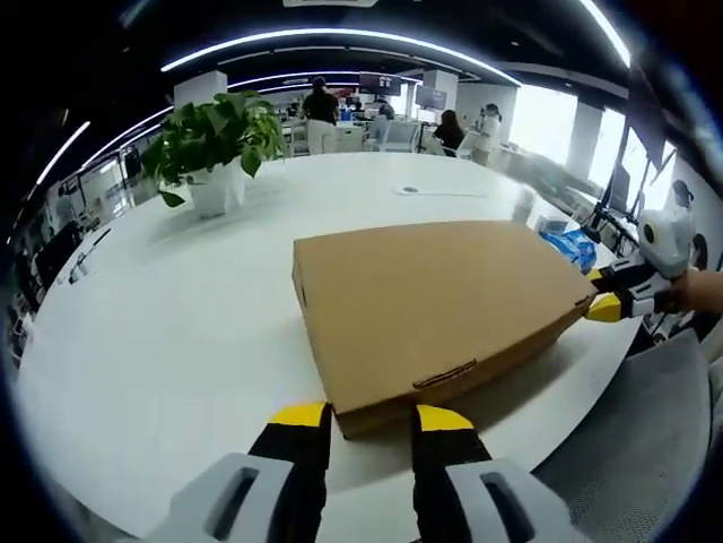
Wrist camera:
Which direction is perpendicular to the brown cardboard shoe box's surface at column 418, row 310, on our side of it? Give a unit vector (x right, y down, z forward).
(0.02, -0.77, -0.64)

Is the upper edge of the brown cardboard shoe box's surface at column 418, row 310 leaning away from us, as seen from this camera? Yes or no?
Yes.

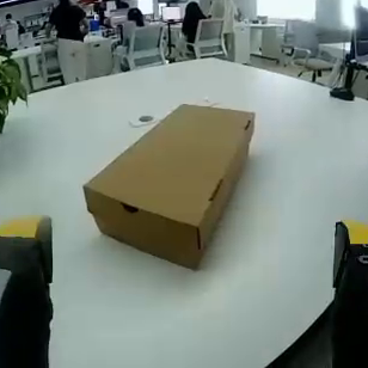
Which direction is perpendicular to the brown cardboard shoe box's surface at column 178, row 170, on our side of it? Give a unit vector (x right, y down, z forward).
(-0.05, -0.77, -0.64)

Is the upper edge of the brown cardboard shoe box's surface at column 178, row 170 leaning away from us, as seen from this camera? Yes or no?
Yes.

